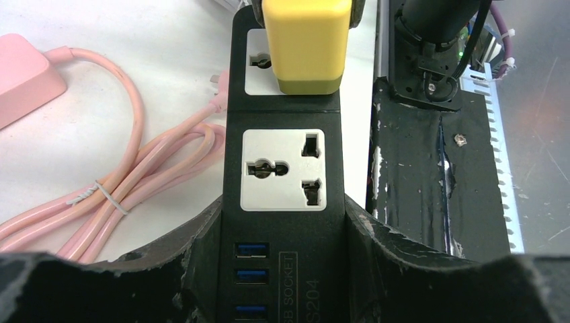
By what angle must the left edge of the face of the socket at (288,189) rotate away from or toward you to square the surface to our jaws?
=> Turn it toward me by 1 degree.
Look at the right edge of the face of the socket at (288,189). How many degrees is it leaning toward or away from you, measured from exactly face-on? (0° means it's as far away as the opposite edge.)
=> Toward by 1 degree.
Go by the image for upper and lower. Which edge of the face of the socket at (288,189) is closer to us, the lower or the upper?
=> Lower.
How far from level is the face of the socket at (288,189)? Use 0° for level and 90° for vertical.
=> 14 degrees.
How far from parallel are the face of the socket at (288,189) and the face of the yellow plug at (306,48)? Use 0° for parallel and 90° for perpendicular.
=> 81 degrees.
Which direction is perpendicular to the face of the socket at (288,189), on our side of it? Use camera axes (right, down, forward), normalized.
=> (-0.03, -0.24, -0.97)
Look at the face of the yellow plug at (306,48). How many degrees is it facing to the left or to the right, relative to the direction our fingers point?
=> Left by 2 degrees.
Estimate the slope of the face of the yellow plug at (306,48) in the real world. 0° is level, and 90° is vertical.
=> 88 degrees.
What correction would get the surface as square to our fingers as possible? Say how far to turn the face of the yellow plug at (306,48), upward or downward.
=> Turn it up by 17 degrees.
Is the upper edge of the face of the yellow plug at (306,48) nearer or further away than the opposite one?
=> Nearer.
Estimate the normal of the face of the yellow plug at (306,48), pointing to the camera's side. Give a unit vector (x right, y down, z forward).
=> (-0.03, 0.92, -0.39)
